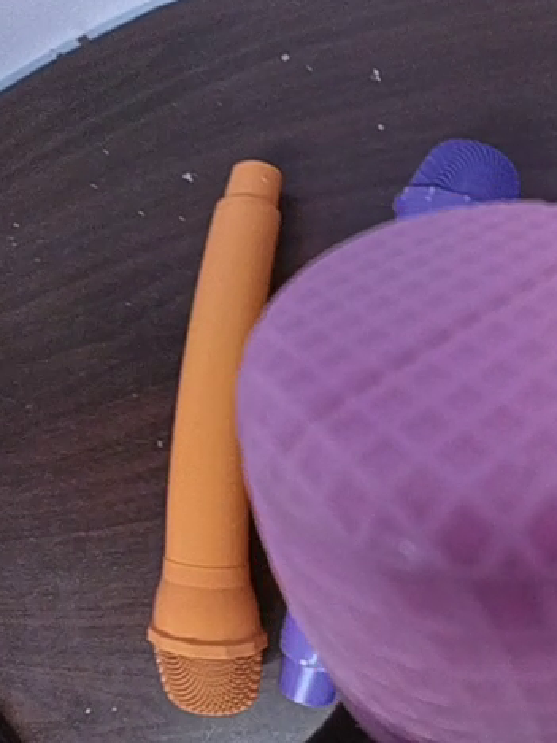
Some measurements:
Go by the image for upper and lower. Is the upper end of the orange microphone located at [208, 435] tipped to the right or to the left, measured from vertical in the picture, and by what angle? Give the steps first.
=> Ends: upper [258, 161]; lower [209, 715]
Result: right by 5°
